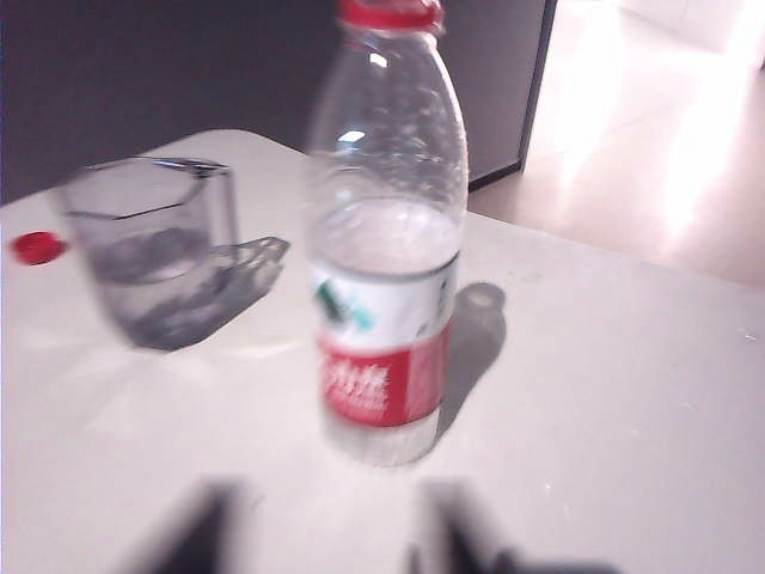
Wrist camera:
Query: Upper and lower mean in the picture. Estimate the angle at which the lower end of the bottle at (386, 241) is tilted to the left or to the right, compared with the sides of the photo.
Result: 0°
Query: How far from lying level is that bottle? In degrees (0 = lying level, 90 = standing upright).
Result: 86°
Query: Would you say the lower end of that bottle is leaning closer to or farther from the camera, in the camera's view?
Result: farther
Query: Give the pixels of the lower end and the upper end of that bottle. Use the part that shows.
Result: (385, 464) and (387, 0)
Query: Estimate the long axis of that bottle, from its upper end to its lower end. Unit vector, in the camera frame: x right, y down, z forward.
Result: x=0.00, y=0.85, z=0.53
